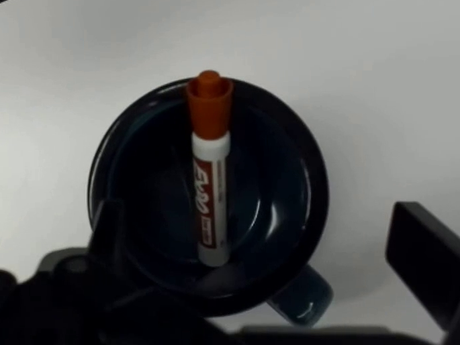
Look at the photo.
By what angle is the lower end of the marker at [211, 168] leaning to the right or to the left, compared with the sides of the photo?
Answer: 0 degrees
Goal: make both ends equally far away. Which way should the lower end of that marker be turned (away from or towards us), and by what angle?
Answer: turn it 45 degrees towards us
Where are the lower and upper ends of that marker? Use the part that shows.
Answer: [210, 266] and [211, 70]
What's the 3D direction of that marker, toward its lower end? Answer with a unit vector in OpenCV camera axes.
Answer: [-0.03, 0.73, 0.68]
